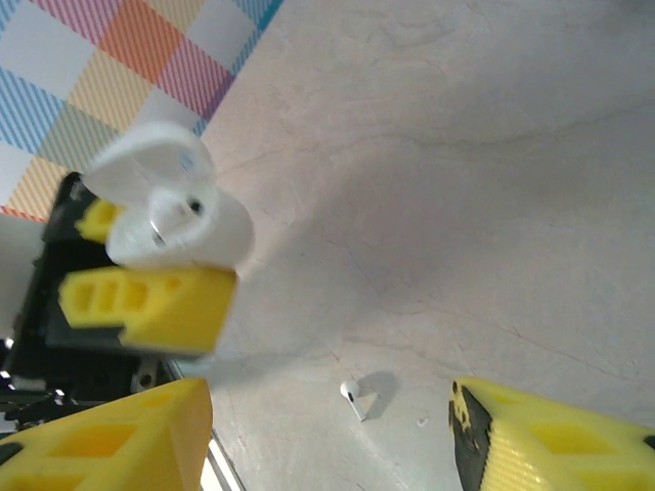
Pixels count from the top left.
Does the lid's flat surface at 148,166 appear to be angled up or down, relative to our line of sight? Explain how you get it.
Normal (right, down, forward): x=-0.13, y=0.77, z=-0.62
Result: Down.

